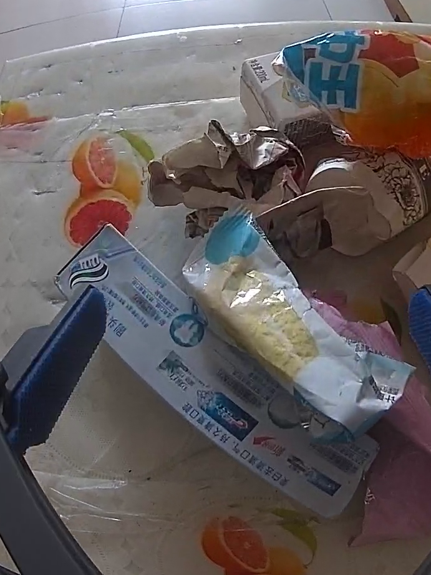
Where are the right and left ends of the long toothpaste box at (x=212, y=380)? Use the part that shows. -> (x=355, y=497) and (x=88, y=240)
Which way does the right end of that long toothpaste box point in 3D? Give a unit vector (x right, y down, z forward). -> x=0.69, y=0.67, z=-0.28
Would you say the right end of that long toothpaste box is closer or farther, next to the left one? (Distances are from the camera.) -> closer
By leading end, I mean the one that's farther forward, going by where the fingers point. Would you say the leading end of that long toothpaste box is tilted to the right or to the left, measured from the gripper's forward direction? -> to the left
